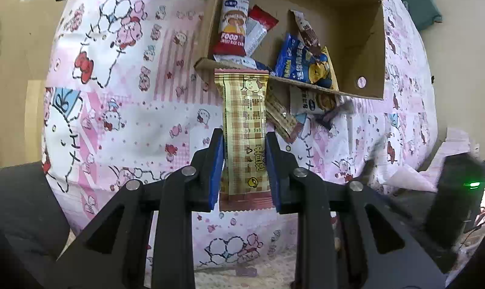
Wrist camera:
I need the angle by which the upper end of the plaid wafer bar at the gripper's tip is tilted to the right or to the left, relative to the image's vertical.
2 deg left.
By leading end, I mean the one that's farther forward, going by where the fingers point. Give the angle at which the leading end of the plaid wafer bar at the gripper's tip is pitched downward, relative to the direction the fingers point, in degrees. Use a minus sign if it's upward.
-62
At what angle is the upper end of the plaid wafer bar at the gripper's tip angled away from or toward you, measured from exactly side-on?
3 deg toward.
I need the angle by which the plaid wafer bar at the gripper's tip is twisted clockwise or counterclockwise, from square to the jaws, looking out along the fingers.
2 deg CCW.
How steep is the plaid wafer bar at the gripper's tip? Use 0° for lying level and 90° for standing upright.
1 deg.
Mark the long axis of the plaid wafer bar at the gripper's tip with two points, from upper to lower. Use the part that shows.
[242, 68] and [246, 209]
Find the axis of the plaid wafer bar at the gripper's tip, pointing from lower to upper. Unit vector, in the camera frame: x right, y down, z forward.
x=-0.03, y=-1.00, z=-0.07
